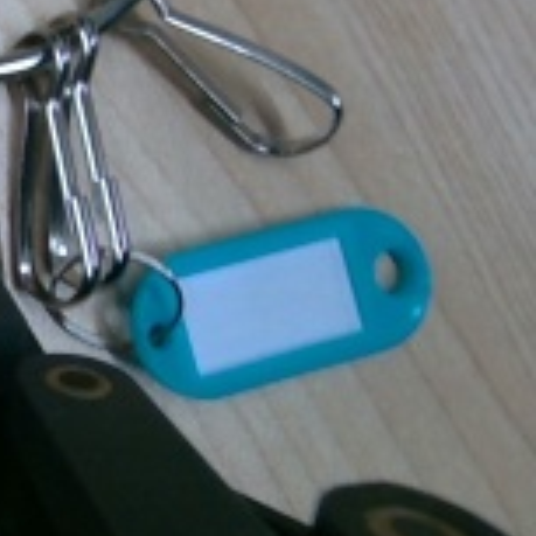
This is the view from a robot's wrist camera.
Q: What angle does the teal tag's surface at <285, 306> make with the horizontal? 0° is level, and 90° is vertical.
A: 7 degrees
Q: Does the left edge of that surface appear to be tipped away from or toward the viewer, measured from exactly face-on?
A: Toward
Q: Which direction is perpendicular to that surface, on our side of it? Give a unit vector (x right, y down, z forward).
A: [0.63, 0.03, -0.78]
